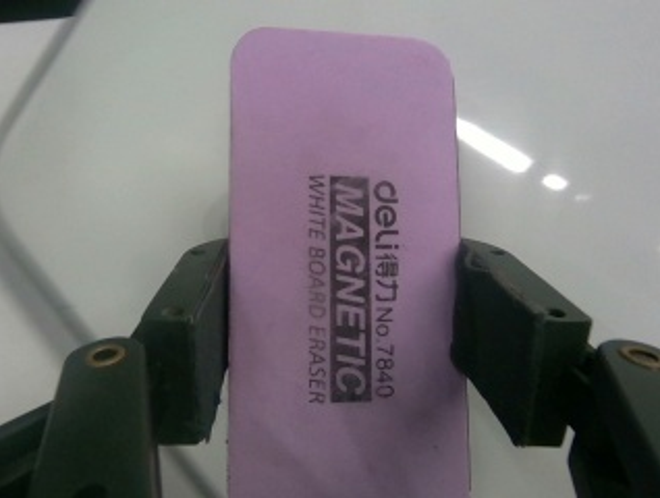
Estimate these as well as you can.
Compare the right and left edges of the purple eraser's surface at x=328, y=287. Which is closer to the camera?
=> left
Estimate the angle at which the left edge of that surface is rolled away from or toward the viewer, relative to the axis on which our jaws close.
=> toward by 5 deg
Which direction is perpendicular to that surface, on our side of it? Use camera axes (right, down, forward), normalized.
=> x=0.16, y=-0.08, z=-0.98
